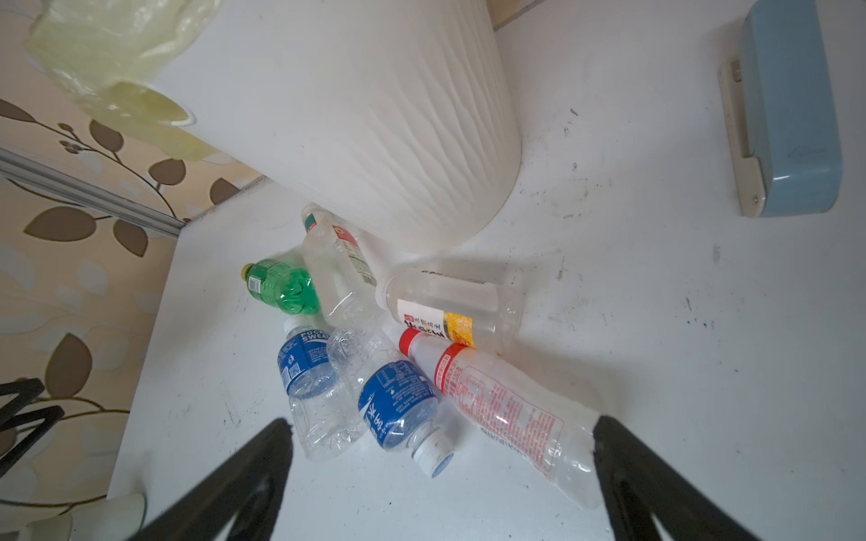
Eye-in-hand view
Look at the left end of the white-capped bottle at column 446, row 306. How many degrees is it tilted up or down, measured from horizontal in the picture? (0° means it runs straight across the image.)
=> up by 18°
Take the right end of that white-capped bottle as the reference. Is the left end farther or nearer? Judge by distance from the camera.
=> farther
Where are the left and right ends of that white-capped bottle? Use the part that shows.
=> column 377, row 283 and column 518, row 330
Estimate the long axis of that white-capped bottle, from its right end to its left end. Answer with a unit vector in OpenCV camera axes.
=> [-0.81, -0.20, 0.55]
